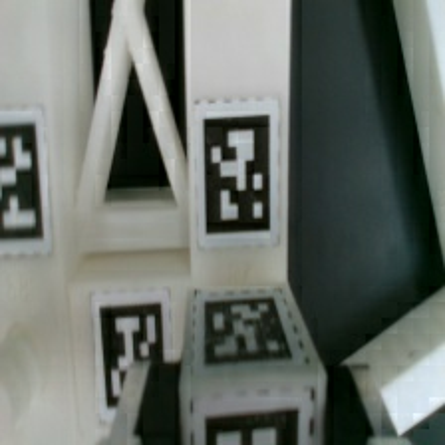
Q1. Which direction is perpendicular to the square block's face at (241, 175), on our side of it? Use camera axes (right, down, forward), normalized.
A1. x=-0.03, y=0.23, z=-0.97

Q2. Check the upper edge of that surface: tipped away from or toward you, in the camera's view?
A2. Toward.

